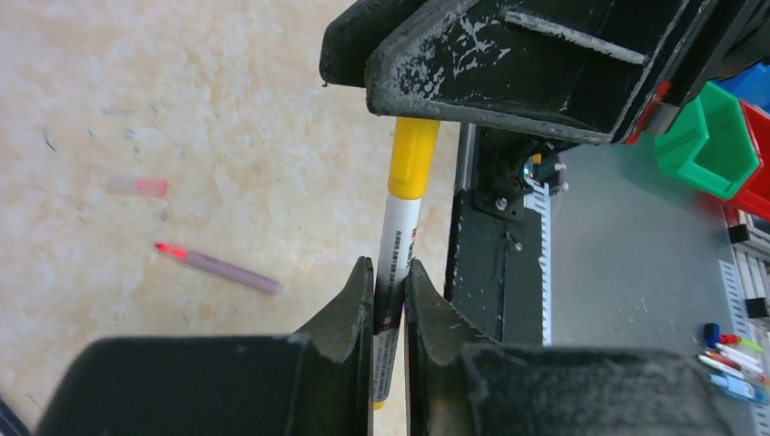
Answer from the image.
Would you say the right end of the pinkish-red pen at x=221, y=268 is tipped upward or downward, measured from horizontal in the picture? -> Downward.
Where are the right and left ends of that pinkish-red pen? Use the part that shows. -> x=282, y=290 and x=154, y=244
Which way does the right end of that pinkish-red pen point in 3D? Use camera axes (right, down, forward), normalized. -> (0.89, 0.39, 0.25)
